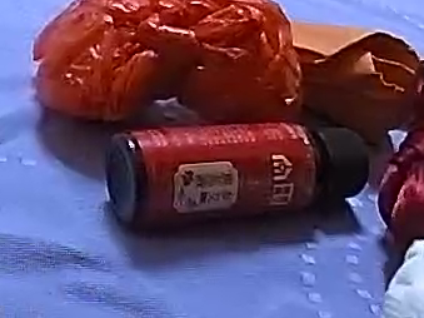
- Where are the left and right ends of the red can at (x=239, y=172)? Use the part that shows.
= (x=107, y=186) and (x=370, y=161)
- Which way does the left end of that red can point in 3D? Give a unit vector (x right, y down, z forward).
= x=-0.89, y=0.09, z=-0.44
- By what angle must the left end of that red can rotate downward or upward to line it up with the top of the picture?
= Turn it 5° up.
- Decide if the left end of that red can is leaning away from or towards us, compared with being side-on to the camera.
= Towards.
